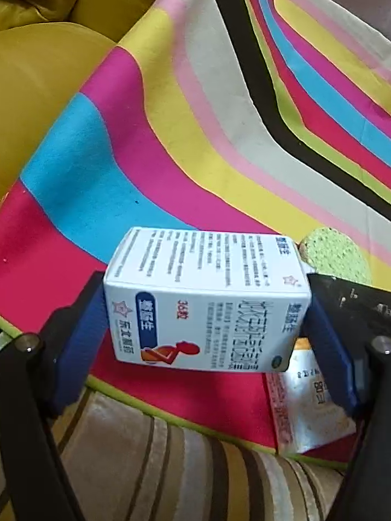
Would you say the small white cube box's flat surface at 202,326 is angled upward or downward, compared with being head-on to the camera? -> Down
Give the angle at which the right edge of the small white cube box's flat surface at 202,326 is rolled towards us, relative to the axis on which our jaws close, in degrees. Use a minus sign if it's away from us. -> 3
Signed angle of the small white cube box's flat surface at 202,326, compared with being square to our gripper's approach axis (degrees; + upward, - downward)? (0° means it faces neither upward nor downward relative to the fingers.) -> -5
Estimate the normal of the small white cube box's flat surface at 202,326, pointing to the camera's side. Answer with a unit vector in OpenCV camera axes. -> (-0.06, 0.54, -0.84)
